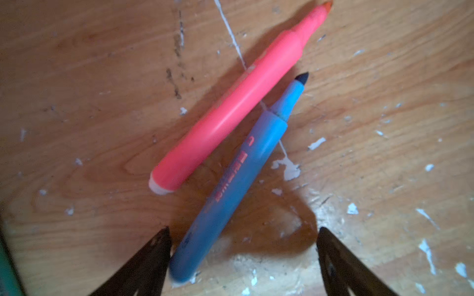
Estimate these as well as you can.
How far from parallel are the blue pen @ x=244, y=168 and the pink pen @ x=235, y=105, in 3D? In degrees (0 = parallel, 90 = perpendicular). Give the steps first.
Ends: upper x=305, y=71; lower x=174, y=280
Axis, lower to upper (right, down, forward): [0.56, -0.83, 0.02]
Other ends: upper x=331, y=0; lower x=155, y=193
Other axis, lower to upper: [0.70, -0.71, -0.08]
Result: 12 degrees

